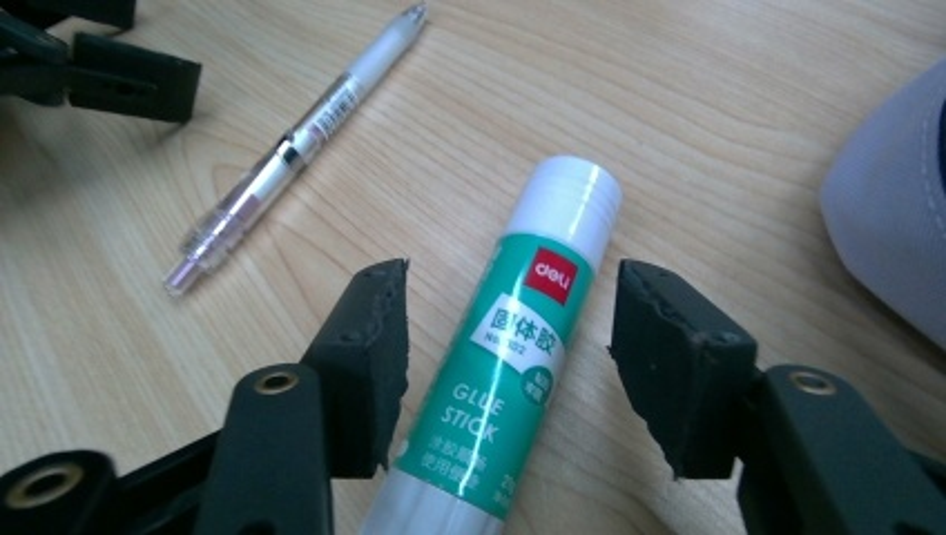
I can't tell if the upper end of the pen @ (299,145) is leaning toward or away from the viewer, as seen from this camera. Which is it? Away.
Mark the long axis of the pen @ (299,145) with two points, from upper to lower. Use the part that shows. (427,6) and (167,291)
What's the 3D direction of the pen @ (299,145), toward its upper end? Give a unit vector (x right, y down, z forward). (0.47, -0.78, 0.41)
